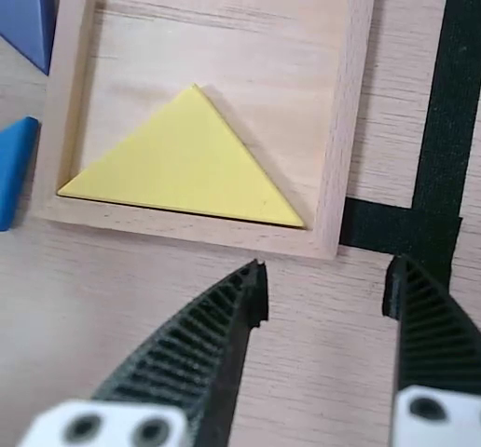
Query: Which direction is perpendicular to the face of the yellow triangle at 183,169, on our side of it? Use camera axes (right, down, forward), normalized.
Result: [-0.19, 0.03, -0.98]
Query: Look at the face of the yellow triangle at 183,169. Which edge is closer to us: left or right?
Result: right
